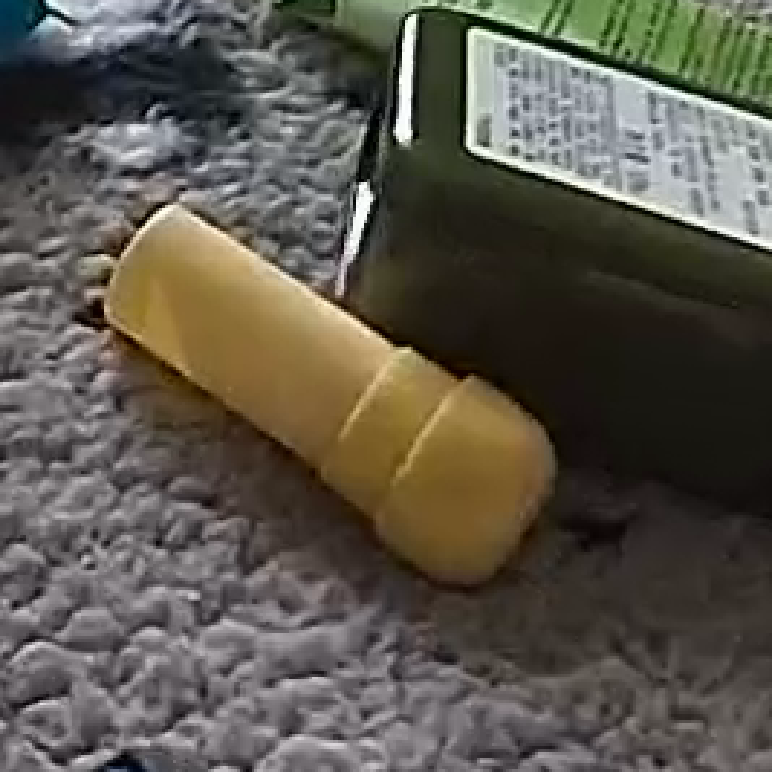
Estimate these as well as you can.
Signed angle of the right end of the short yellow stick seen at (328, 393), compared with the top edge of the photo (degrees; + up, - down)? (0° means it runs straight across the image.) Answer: -35
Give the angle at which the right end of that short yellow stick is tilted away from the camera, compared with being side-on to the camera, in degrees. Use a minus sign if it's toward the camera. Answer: -14
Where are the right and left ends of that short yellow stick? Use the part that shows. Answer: (530, 537) and (120, 253)
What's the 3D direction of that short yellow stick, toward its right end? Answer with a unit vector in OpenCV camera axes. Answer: [0.82, 0.53, -0.21]
